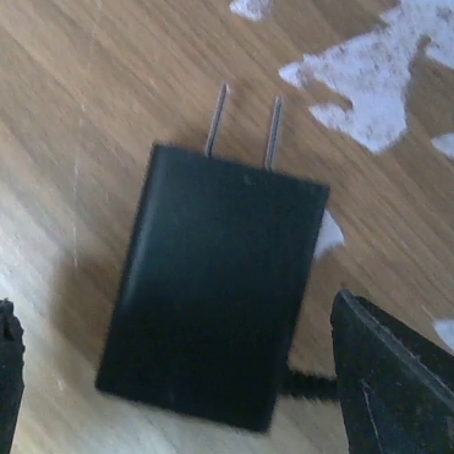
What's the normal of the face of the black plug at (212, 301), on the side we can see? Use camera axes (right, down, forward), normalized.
[0.08, 0.13, -0.99]
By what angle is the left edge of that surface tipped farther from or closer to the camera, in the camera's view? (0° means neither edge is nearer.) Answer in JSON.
{"direction": "closer", "degrees": 3}
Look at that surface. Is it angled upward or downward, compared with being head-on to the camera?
down
